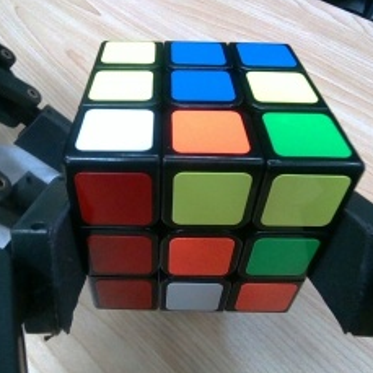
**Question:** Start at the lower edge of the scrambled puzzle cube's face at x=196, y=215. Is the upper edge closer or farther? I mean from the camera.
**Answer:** Closer.

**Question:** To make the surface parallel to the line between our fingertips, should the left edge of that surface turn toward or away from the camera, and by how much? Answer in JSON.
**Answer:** {"turn": "none", "degrees": 0}

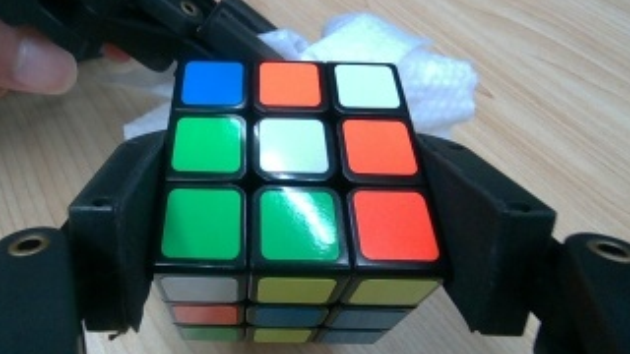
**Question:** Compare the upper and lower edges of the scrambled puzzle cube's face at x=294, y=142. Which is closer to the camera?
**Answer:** Lower.

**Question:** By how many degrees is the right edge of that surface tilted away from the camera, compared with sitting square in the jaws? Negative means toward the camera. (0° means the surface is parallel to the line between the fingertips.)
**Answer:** 0

